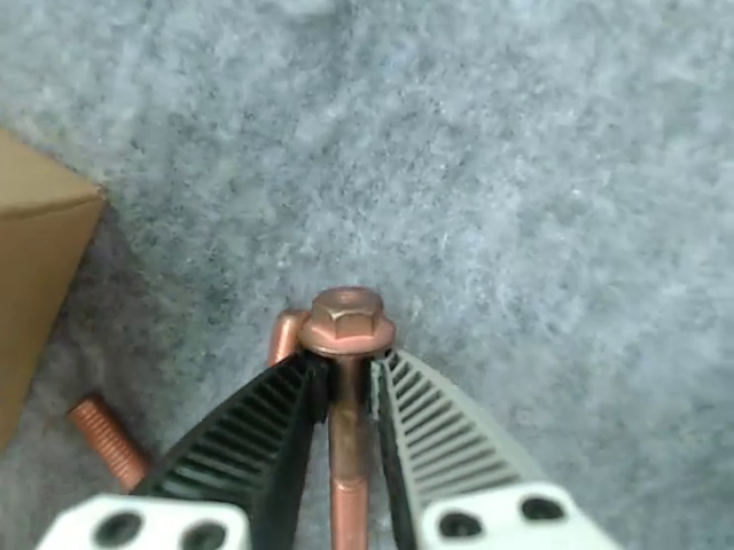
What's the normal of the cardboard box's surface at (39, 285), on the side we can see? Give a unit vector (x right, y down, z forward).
[0.86, 0.51, 0.06]
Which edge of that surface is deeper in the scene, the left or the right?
Right.
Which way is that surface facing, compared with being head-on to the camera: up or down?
Down.
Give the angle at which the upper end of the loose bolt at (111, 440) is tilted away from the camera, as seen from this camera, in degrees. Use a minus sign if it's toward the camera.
-5
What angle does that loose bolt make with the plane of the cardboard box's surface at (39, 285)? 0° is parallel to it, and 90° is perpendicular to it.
64 degrees.
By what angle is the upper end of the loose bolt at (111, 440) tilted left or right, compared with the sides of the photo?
Left by 37 degrees.
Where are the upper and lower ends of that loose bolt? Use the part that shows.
(81, 400) and (142, 481)
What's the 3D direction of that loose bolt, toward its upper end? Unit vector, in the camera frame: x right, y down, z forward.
[-0.55, -0.83, -0.10]
